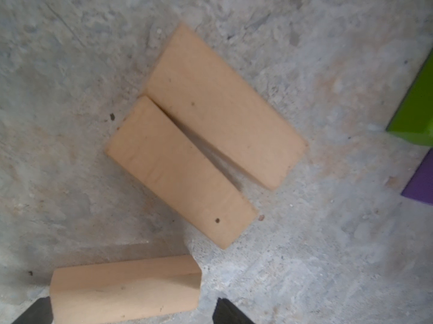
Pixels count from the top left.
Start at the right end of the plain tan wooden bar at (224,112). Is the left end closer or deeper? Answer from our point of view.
Closer.

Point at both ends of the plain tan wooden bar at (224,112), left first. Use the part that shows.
(159,57) and (294,172)

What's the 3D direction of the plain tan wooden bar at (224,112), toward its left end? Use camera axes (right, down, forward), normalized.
(-0.67, -0.50, -0.54)

